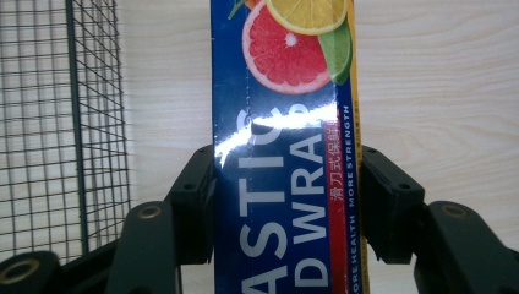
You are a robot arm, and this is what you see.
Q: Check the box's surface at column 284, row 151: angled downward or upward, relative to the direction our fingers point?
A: up
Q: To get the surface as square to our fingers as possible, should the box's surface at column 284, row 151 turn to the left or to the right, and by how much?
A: turn it right by 1 degree
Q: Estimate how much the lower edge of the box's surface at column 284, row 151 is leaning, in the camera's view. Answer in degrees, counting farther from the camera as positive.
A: -5
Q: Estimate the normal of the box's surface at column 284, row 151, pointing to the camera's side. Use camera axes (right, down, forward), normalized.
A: x=-0.02, y=-0.11, z=-0.99
